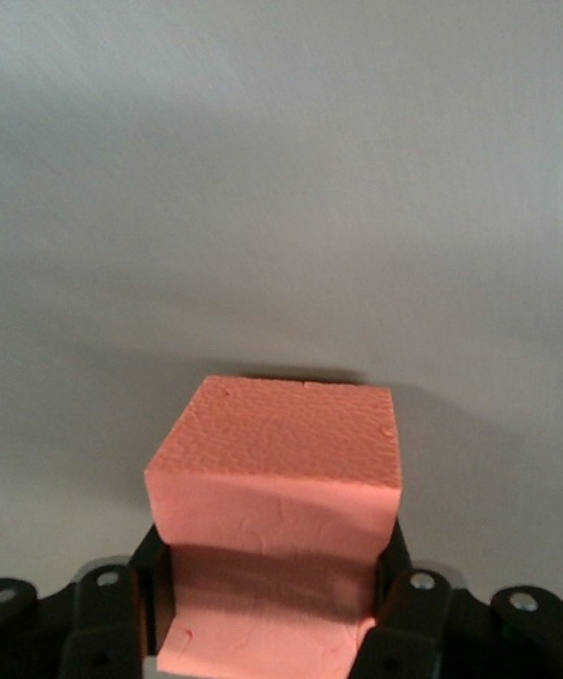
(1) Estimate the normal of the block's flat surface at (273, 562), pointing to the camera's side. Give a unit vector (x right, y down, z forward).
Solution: (-0.11, 0.33, -0.94)
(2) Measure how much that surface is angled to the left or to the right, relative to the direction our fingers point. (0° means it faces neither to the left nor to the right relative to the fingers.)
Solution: To the left by 3°
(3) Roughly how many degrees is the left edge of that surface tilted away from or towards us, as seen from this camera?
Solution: Away from us by 9°
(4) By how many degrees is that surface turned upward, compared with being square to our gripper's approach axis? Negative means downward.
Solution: -15
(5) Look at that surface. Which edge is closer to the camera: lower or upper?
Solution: The upper edge
